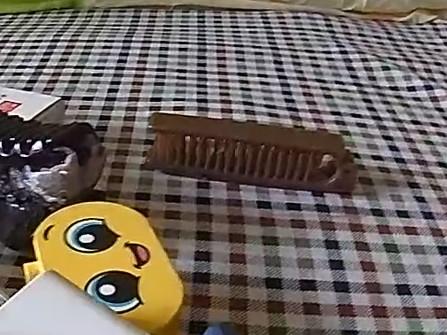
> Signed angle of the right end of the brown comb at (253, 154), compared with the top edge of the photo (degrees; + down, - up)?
7
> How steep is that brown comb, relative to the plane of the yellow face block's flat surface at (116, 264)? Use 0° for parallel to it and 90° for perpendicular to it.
2°
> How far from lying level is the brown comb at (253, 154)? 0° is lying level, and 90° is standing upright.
1°
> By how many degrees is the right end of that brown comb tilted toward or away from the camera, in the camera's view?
4° away
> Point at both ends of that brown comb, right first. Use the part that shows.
(357, 168) and (147, 142)
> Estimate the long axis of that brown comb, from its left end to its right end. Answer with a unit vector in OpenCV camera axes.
x=0.99, y=0.12, z=0.02
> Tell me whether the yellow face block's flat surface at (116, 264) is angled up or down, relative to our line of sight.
up
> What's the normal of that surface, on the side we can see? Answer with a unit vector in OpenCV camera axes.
x=0.08, y=-0.84, z=-0.53
